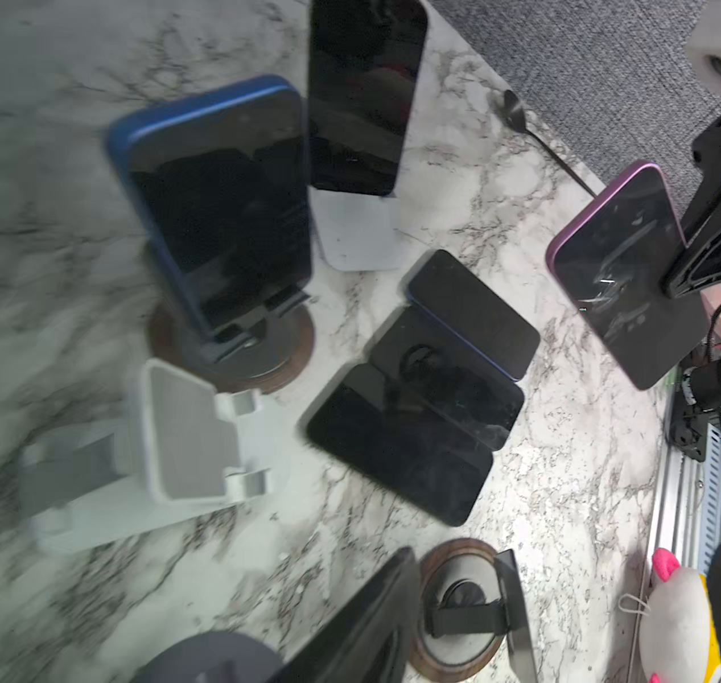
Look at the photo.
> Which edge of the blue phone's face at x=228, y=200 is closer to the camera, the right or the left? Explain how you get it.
Normal (right, down, forward): x=0.73, y=0.64, z=-0.26
Result: the left edge
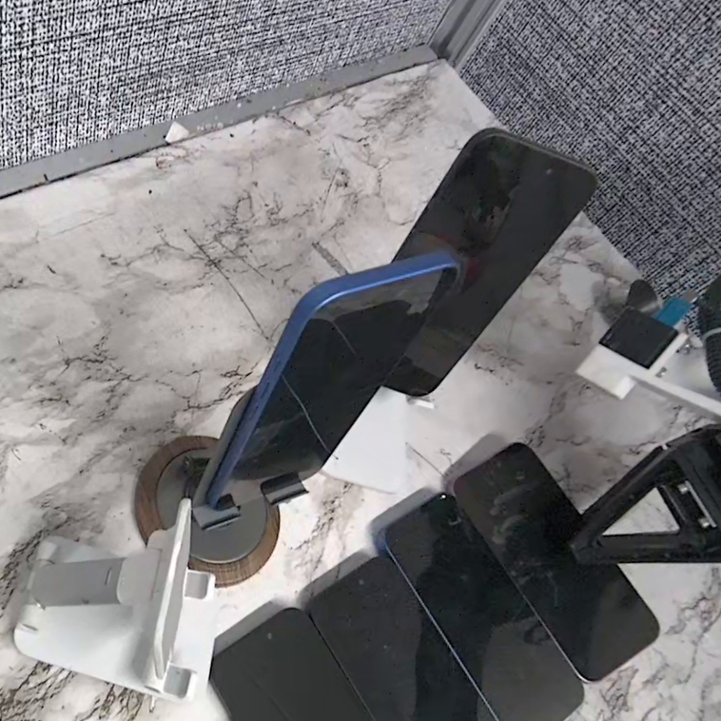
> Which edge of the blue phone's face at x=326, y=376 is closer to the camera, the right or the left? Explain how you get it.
Normal (right, down, forward): x=0.53, y=0.75, z=-0.39
Result: the left edge
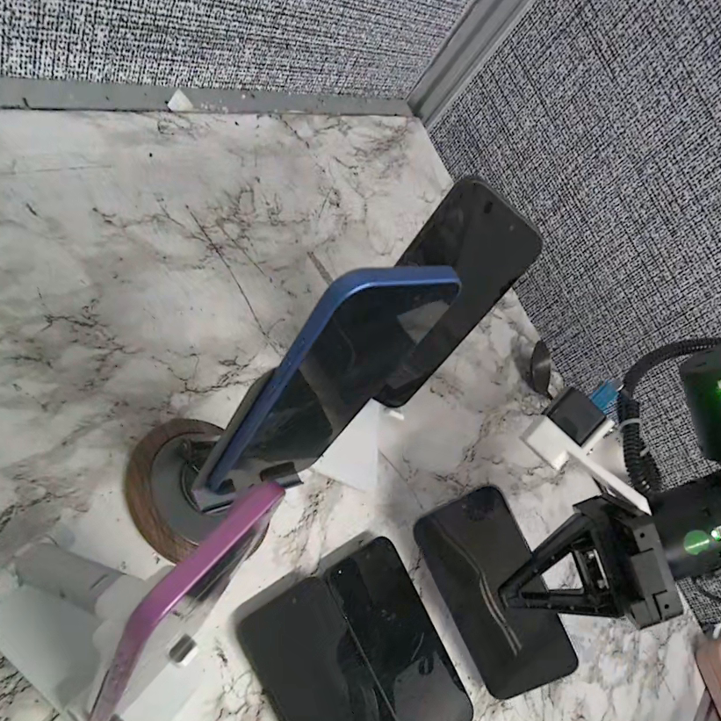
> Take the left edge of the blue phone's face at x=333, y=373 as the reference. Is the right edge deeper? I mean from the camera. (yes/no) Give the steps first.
Normal (right, down, forward): x=0.48, y=0.79, z=-0.38
Result: yes
